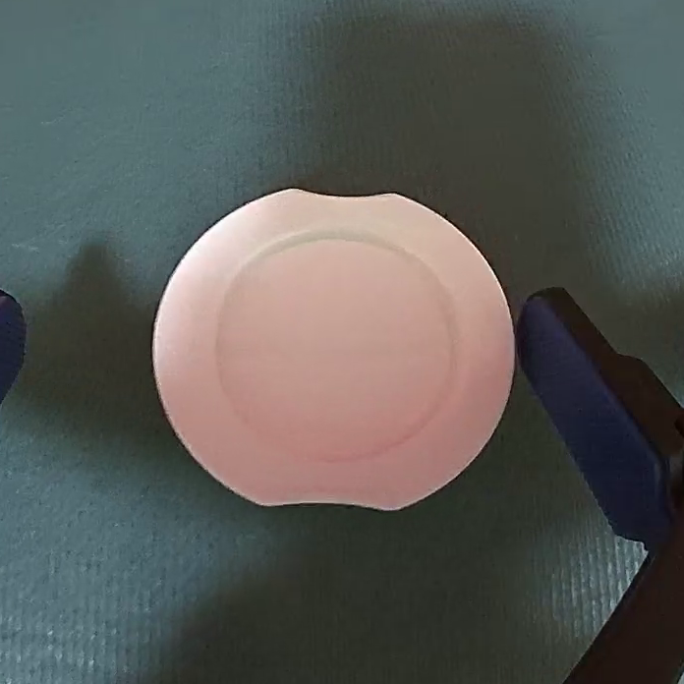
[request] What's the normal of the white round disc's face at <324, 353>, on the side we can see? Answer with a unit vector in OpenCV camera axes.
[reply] [0.07, -0.25, -0.96]
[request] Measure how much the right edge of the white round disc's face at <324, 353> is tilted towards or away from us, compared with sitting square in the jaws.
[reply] 3° towards us
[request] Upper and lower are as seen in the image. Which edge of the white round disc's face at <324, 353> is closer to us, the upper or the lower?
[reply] the lower edge
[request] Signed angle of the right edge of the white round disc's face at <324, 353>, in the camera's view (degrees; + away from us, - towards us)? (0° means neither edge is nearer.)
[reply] 3
